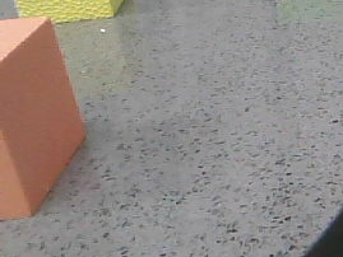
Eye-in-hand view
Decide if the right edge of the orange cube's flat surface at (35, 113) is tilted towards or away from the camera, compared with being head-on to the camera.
away

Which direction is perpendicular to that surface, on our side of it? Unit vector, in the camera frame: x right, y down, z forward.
(0.95, -0.06, -0.30)

